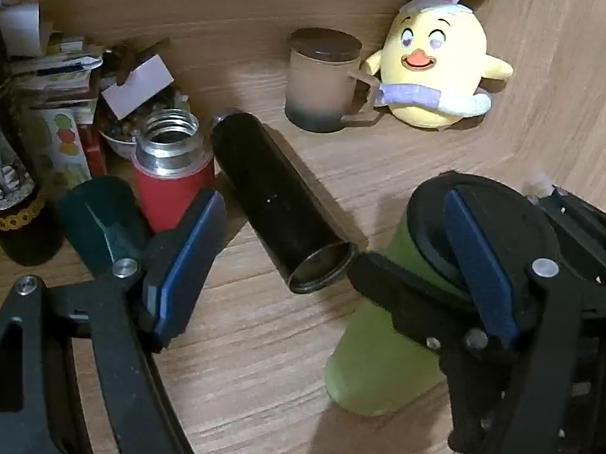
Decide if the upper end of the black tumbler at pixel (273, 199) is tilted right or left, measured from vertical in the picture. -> left
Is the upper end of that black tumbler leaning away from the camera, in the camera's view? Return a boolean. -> true
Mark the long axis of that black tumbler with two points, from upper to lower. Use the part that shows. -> (223, 111) and (328, 283)
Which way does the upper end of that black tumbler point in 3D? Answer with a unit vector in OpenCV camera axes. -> x=-0.47, y=-0.72, z=0.52
